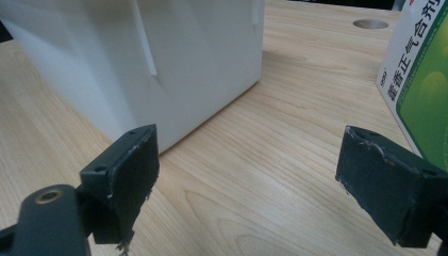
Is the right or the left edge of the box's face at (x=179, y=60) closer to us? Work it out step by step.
Normal (right, down, forward): x=0.75, y=0.40, z=-0.53
Result: The left edge.
